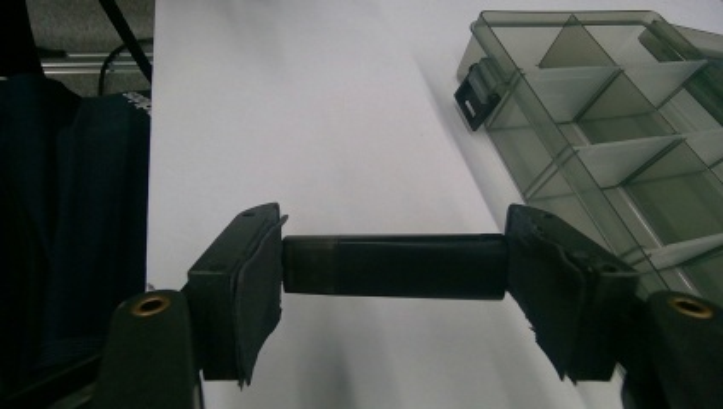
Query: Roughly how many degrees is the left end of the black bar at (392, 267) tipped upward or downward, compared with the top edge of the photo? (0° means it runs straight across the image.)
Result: 0°
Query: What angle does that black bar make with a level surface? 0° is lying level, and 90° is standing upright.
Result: 14°
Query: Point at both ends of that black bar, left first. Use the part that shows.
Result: (282, 267) and (507, 268)
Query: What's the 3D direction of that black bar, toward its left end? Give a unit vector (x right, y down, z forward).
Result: [-0.99, 0.01, 0.10]
